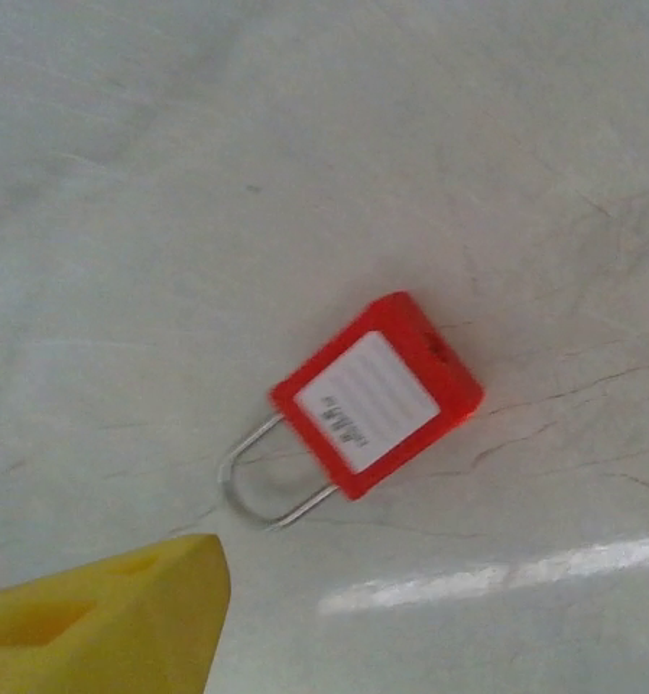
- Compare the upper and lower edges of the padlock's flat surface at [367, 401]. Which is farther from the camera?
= the lower edge
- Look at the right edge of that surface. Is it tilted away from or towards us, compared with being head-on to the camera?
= towards us
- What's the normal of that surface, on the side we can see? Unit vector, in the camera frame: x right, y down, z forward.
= x=-0.43, y=0.19, z=-0.88
